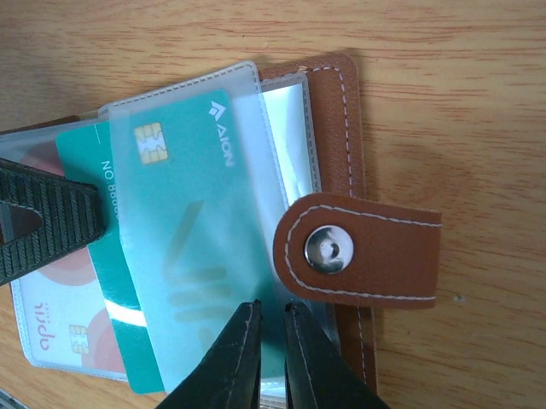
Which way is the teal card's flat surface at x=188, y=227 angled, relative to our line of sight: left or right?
Left.

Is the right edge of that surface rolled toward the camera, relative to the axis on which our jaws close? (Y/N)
Y

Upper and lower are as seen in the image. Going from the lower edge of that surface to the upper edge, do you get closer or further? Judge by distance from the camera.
Closer.

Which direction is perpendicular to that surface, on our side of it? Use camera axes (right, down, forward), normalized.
[-0.22, 0.16, -0.96]

